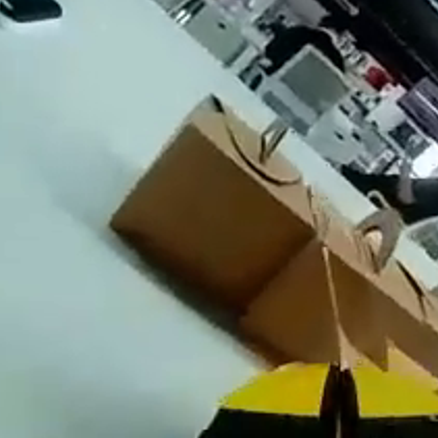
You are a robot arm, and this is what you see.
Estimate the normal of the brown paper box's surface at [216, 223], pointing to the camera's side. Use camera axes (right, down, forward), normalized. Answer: (-0.11, 0.41, -0.90)
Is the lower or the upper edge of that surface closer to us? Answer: the upper edge
